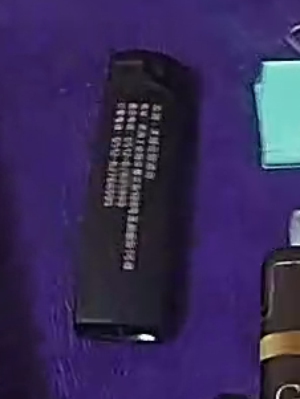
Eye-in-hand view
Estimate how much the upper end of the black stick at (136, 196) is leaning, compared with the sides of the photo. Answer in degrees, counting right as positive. 7
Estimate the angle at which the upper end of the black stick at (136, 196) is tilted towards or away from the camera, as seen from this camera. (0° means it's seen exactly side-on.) away by 34 degrees
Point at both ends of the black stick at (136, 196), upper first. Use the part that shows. (157, 52) and (121, 342)
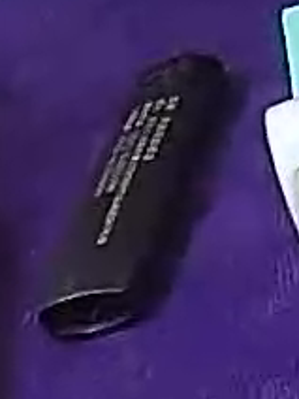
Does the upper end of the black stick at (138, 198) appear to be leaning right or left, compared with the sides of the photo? right
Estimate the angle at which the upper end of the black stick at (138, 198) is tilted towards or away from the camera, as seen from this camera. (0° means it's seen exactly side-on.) away by 50 degrees
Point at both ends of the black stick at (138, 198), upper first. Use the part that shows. (201, 51) and (85, 349)
